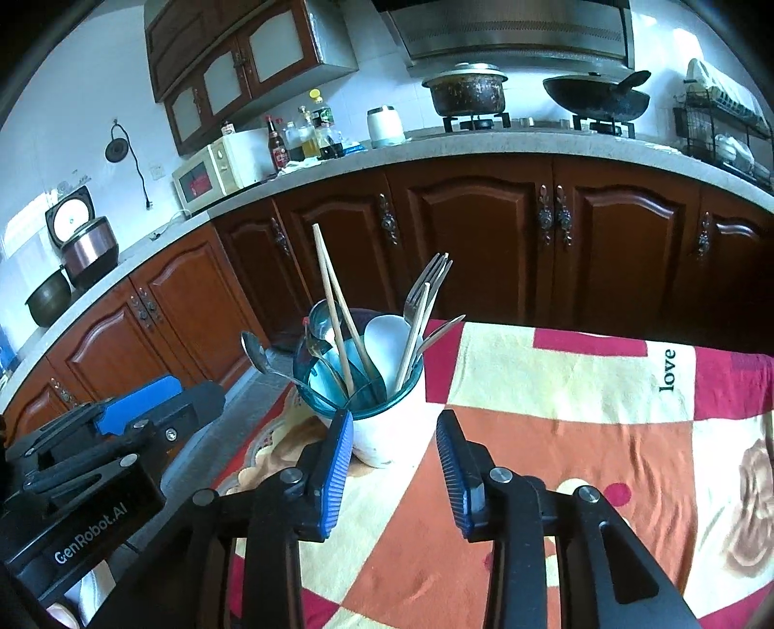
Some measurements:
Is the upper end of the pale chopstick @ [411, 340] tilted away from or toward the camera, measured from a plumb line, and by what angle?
2 degrees toward
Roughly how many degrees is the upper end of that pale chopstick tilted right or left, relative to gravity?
24 degrees right
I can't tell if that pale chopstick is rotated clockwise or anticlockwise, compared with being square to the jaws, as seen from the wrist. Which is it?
Clockwise
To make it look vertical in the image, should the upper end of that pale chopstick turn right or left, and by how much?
Turn it 17 degrees left
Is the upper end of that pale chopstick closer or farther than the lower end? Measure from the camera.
Closer
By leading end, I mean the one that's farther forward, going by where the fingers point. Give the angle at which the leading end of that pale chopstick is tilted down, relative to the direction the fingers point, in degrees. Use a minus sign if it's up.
67
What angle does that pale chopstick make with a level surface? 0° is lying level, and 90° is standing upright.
66 degrees
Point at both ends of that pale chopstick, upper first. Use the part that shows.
[428, 283] and [394, 397]
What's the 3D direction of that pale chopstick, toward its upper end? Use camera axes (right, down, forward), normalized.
x=0.19, y=-0.83, z=-0.52
